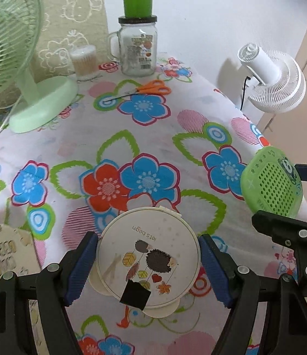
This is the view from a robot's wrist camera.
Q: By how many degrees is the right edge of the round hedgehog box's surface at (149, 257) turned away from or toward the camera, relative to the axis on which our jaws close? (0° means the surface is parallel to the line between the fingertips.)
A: 0 deg.
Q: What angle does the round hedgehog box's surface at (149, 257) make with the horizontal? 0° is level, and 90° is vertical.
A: 3 deg.
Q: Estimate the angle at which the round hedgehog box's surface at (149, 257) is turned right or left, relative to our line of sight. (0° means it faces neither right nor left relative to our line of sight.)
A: 1 deg right.
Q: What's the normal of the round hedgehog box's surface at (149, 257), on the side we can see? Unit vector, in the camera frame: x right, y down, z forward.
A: [0.04, -0.40, -0.91]
